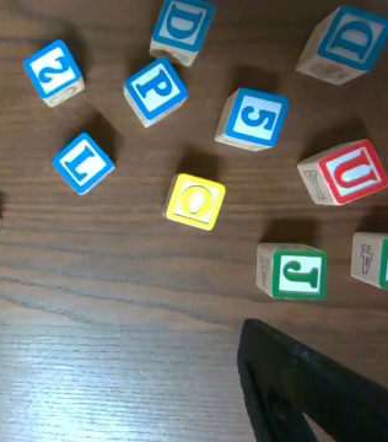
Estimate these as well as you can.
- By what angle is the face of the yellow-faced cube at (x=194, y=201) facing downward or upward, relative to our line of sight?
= 2° down
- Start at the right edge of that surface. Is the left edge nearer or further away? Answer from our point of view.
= nearer
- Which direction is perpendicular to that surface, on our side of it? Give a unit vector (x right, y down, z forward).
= [0.17, 0.08, -0.98]
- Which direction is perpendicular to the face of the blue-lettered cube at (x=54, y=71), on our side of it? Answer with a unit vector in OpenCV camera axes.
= [0.15, 0.09, -0.98]
